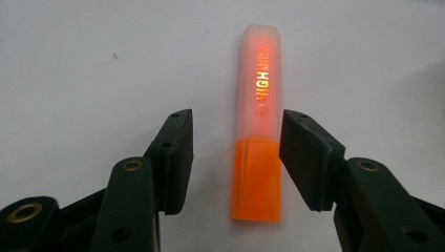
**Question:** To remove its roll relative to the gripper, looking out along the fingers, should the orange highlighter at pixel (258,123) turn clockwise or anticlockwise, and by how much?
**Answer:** turn it anticlockwise by 5°

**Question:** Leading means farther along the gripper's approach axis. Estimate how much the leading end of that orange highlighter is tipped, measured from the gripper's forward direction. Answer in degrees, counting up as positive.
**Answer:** 54

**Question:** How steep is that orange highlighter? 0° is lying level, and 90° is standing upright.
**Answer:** 3°

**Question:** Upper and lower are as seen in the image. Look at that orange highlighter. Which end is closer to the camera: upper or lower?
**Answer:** the lower end

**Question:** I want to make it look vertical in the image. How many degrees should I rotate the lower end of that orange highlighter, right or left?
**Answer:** turn it right by 1°

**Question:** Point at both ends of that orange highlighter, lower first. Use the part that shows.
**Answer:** (256,221) and (260,25)

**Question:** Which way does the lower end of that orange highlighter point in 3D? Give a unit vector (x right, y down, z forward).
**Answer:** [-0.07, 0.95, -0.31]

